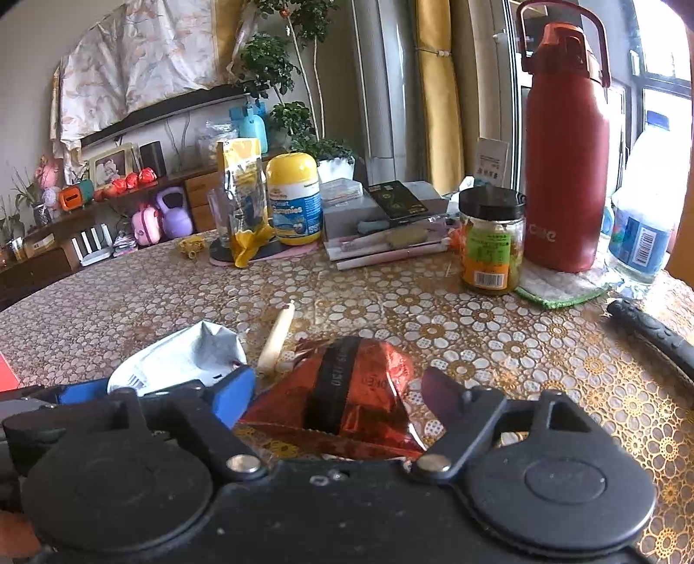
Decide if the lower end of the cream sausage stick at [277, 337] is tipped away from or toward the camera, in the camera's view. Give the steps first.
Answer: Ends: lower [262, 374]; upper [292, 300]
Axis, upper to lower (right, down, forward): [-0.13, 0.56, -0.82]
Result: Toward
